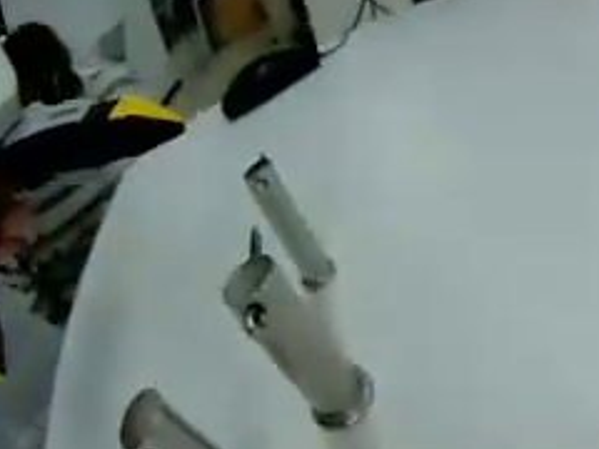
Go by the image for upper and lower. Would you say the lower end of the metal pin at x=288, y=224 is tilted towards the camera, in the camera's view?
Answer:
No
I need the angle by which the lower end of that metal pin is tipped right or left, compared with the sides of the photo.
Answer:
32 degrees right
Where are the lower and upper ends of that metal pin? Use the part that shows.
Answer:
x=326, y=283 and x=252, y=164
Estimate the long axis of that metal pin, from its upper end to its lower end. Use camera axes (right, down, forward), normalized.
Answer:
(0.50, 0.73, 0.47)
